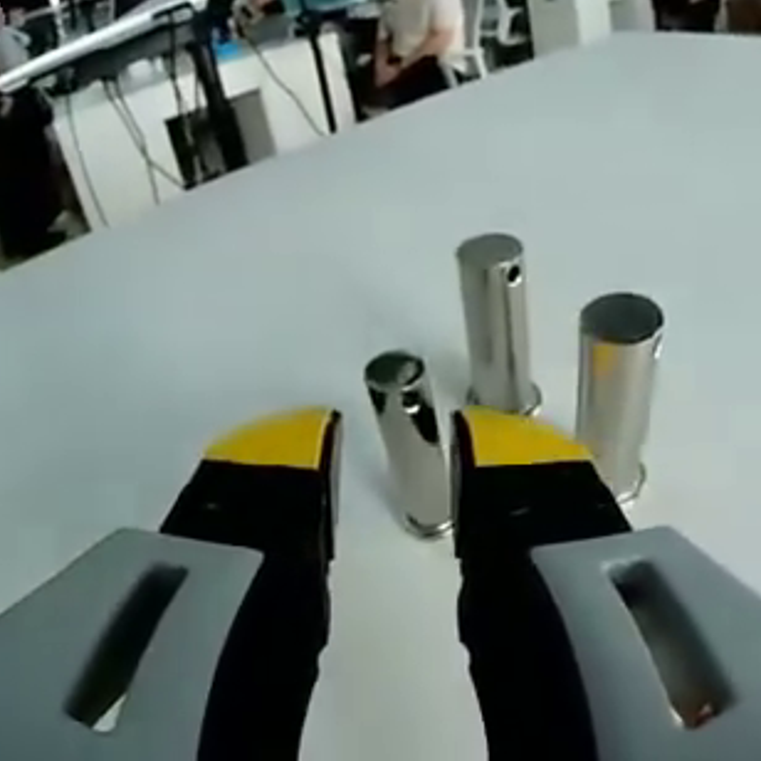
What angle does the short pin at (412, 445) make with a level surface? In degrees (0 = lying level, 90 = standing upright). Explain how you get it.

Ends: upper (393, 350); lower (431, 539)
Axis, lower to upper (right, down, forward): (-0.17, -0.76, -0.62)
Up: (-0.18, -0.73, -0.66)
Result: 87°

